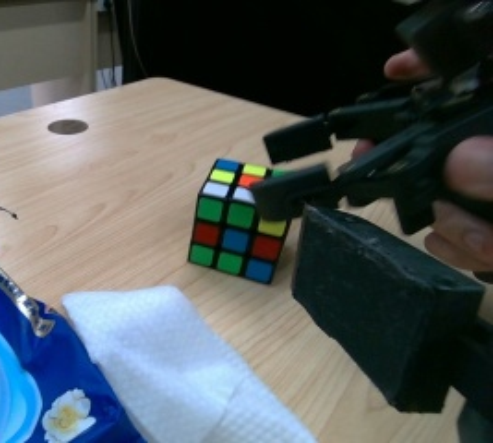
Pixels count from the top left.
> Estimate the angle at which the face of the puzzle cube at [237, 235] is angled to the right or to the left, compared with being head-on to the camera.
11° to the left.
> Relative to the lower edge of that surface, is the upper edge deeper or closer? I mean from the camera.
Closer.
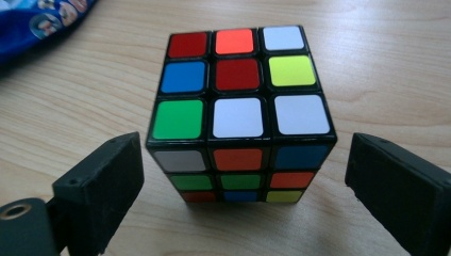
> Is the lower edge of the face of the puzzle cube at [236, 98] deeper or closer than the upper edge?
Closer.
